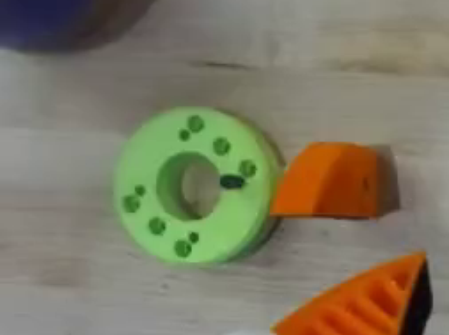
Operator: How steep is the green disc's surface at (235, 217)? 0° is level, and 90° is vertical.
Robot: 1 deg.
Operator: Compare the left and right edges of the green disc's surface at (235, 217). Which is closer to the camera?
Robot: Right.
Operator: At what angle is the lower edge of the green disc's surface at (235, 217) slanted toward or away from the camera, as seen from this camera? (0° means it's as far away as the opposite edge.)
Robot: Toward by 1 deg.
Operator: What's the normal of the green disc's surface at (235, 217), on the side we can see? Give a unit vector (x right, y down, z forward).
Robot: (-0.51, -0.08, -0.86)
